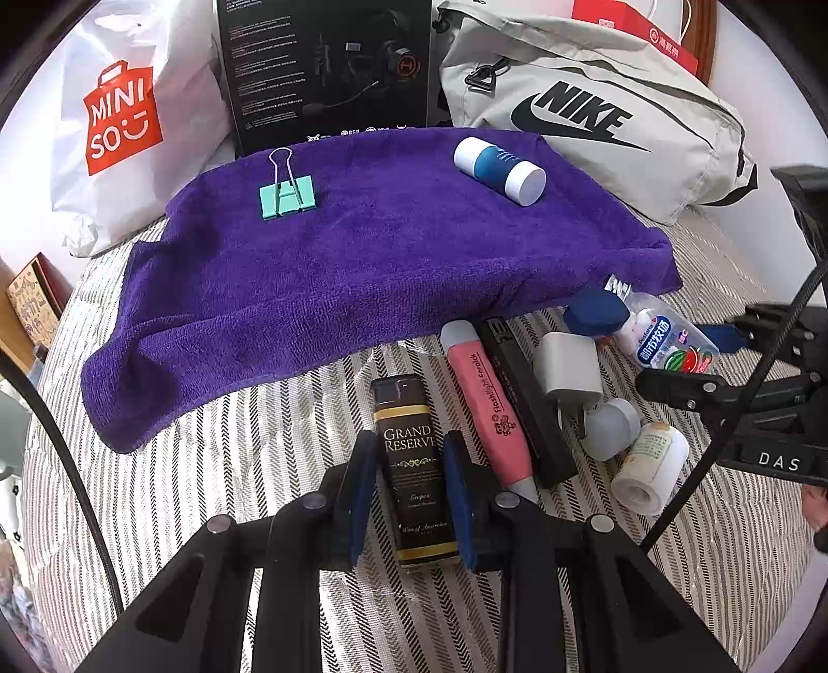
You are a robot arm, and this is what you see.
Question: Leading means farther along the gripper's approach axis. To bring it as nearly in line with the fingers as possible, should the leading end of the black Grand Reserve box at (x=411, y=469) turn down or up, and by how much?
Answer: turn it 45 degrees down

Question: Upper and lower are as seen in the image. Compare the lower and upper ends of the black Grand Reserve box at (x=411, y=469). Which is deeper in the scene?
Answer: upper

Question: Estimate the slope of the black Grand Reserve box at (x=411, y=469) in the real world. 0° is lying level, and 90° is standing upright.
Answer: 0 degrees

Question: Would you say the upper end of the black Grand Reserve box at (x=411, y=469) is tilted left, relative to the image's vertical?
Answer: yes

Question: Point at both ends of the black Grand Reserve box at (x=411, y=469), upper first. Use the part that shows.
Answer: (x=396, y=375) and (x=426, y=563)

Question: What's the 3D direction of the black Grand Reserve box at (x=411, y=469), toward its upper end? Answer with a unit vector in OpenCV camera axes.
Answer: [-0.16, -0.82, 0.55]

